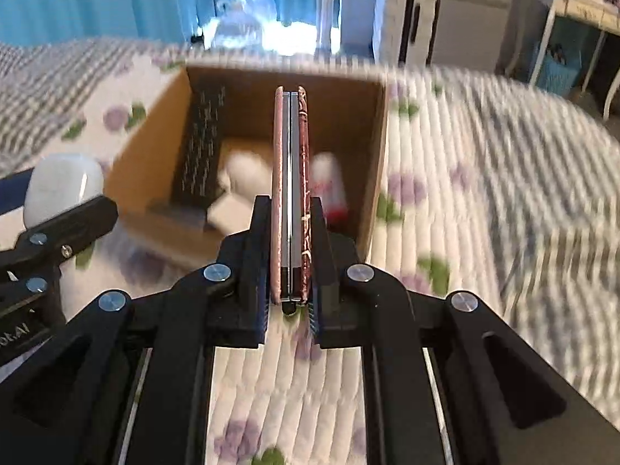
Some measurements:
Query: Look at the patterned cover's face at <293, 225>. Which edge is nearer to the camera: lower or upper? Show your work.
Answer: Normal (right, down, forward): (0.07, -0.24, -0.97)
Result: lower
